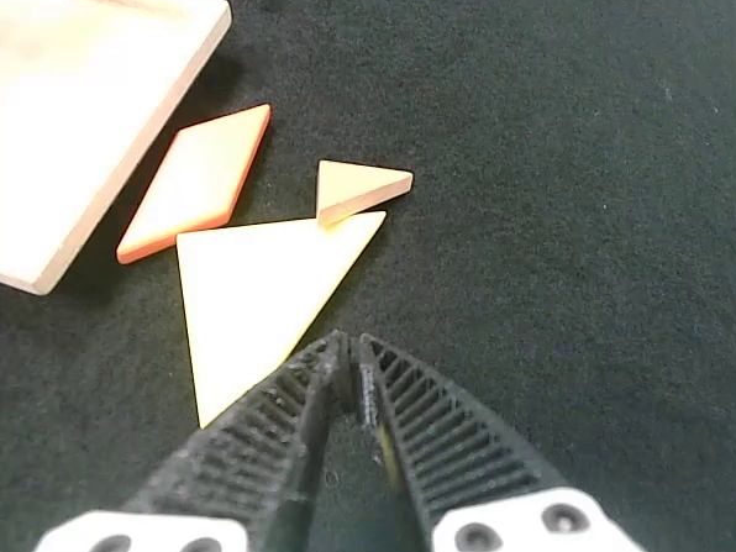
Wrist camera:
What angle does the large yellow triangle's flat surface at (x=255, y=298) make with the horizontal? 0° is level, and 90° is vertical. 1°
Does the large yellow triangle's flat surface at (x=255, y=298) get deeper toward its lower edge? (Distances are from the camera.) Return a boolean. False
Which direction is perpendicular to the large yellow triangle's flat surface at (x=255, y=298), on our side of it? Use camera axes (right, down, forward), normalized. x=0.23, y=-0.37, z=-0.90
